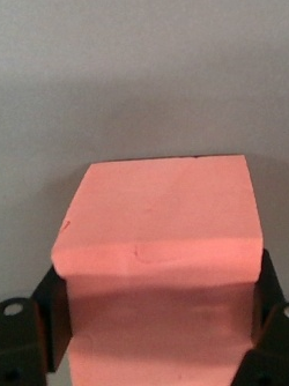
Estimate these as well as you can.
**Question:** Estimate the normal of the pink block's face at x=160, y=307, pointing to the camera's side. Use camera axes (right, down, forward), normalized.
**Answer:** (-0.06, 0.45, -0.89)

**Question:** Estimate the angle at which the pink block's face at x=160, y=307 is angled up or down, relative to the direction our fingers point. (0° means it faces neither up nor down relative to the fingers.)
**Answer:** Down by 12°

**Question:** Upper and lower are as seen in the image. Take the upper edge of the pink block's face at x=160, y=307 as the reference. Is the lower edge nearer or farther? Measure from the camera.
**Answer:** Farther

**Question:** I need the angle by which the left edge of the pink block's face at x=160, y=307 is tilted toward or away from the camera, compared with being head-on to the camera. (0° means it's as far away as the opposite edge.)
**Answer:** Away by 2°

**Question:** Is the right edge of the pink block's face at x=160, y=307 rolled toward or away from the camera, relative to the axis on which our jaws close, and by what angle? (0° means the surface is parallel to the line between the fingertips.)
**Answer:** Away by 2°

